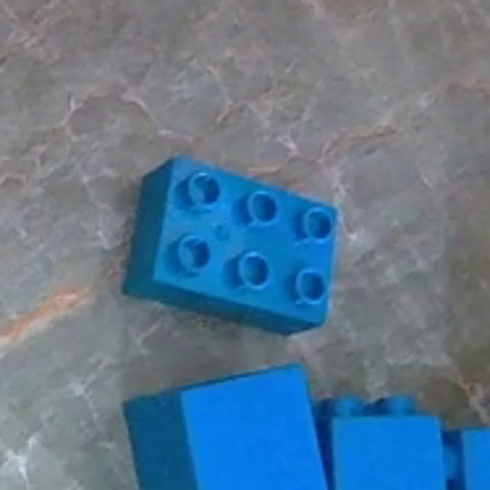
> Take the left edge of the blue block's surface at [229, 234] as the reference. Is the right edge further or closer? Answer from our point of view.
further
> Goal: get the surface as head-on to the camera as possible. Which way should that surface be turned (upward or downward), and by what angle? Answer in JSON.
{"turn": "down", "degrees": 14}
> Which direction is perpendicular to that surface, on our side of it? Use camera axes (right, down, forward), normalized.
[0.45, -0.21, -0.87]
